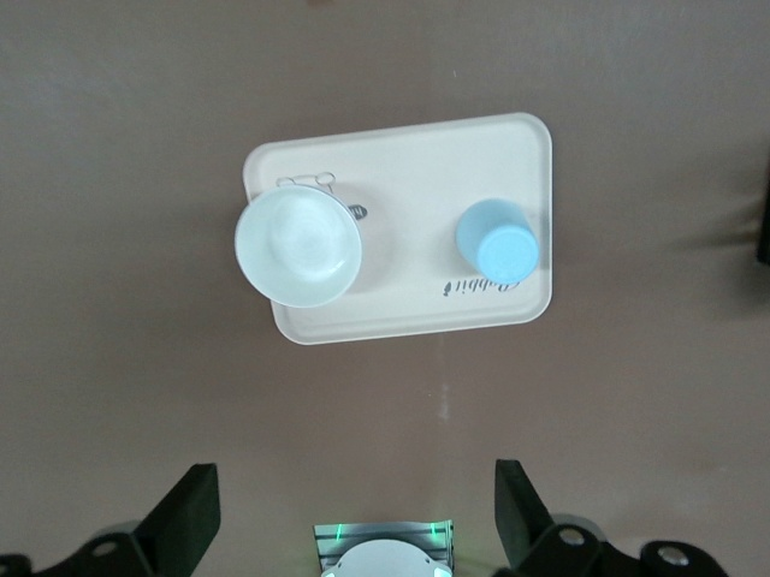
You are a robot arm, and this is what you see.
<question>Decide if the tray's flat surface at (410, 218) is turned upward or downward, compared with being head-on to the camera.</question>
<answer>Down</answer>
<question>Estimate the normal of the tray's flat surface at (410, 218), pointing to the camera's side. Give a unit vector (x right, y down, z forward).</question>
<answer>(-0.02, 0.34, -0.94)</answer>
